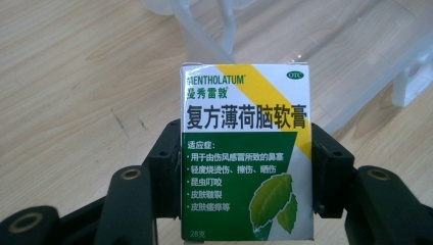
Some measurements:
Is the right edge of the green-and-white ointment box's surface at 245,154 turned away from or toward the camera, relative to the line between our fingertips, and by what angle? 1° toward
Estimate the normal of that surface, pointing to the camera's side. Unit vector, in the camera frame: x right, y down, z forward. (-0.02, -0.11, -0.99)
